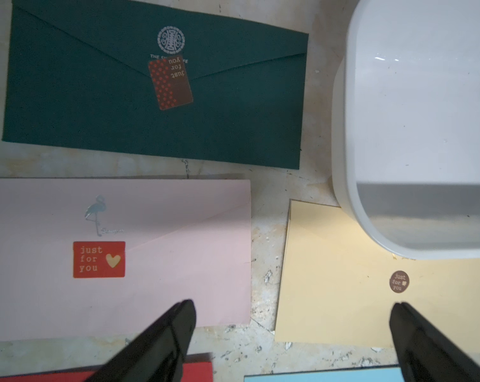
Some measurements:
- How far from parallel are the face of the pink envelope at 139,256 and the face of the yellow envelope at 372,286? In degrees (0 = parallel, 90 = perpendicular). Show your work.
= Normal (right, down, forward): x=-0.15, y=-0.01, z=-0.99
Other normal: x=-0.12, y=0.00, z=-0.99
Result: 2°
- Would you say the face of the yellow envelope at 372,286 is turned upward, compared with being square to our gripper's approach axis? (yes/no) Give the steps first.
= Normal (right, down, forward): x=-0.12, y=0.00, z=-0.99
Fingers: x=0.23, y=-0.45, z=0.86
Result: yes
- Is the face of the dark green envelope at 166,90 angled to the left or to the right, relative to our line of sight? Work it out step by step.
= Normal (right, down, forward): x=-0.13, y=0.00, z=-0.99
Result: left
